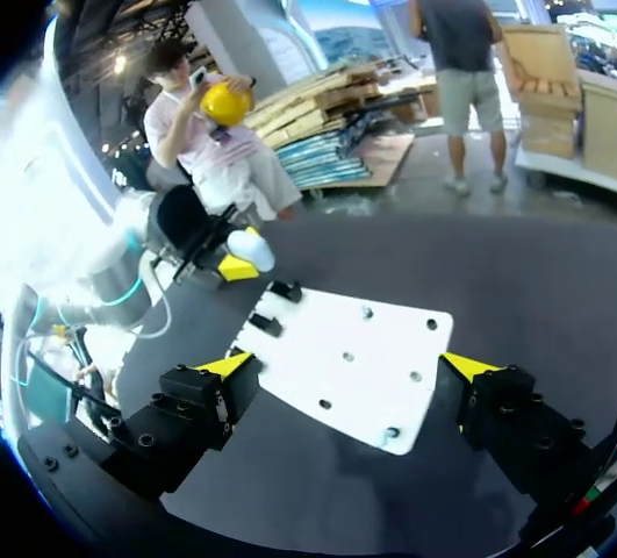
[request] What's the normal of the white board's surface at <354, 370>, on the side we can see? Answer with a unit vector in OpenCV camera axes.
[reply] [-0.50, -0.60, -0.62]
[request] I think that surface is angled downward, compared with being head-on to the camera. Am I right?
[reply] no
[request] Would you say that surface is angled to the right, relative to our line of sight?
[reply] no
